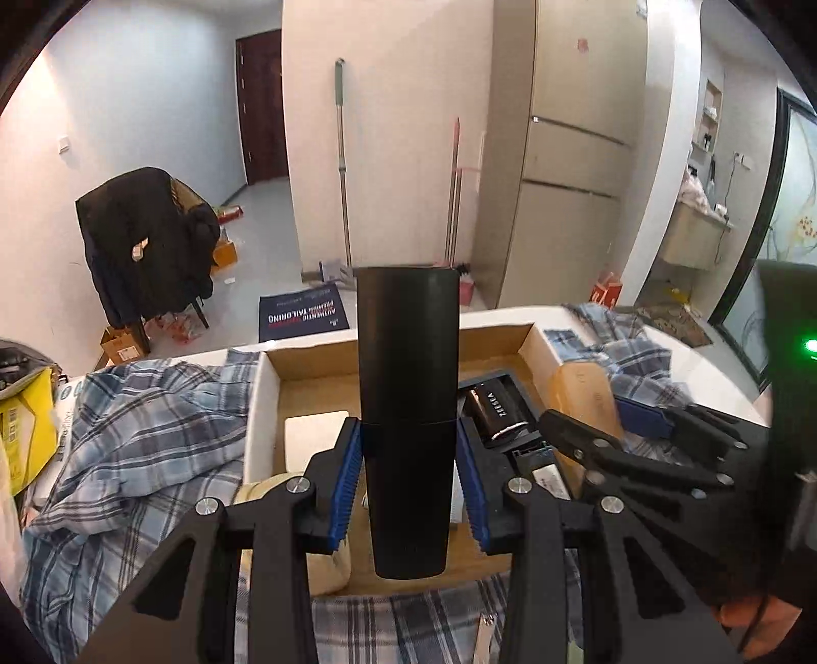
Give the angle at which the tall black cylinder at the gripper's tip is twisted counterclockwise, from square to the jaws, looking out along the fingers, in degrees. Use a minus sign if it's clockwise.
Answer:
0
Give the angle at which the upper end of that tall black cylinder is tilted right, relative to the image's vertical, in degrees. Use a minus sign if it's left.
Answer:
1
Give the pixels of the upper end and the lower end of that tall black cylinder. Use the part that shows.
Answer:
column 410, row 265 and column 406, row 580
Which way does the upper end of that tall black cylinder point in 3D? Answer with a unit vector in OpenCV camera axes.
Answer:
x=0.01, y=-1.00, z=-0.02
